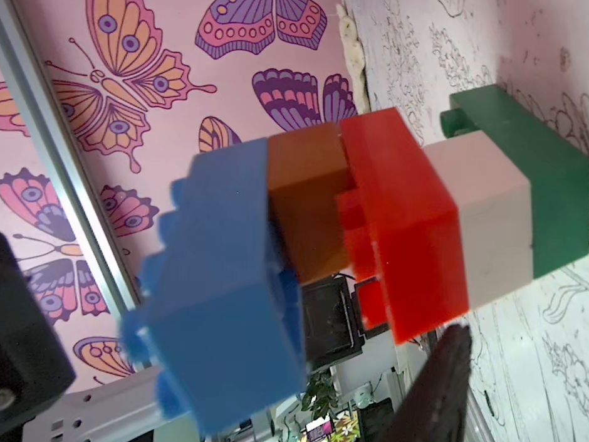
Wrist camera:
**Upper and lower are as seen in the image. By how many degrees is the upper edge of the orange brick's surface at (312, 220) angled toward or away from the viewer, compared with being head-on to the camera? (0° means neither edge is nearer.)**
27 deg toward the viewer

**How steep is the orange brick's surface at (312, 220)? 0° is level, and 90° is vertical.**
89 deg

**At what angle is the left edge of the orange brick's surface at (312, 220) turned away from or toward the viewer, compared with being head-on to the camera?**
3 deg toward the viewer

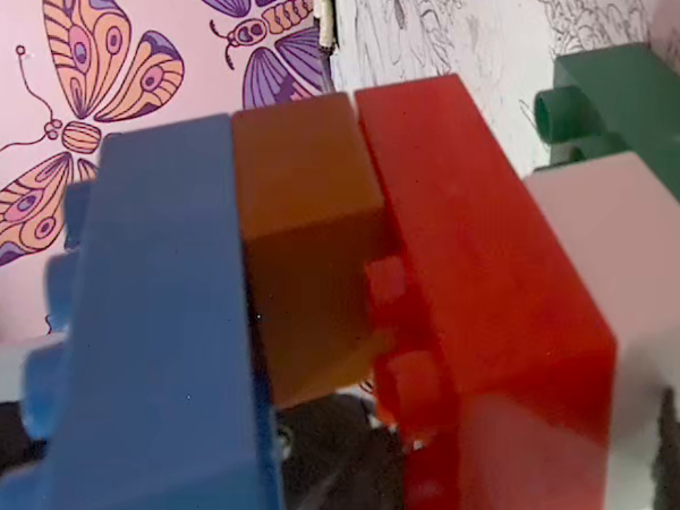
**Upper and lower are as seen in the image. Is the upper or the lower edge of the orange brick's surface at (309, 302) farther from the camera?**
the lower edge

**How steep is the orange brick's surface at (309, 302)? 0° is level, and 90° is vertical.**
88 deg

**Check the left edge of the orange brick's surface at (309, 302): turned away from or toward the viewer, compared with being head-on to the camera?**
toward the viewer

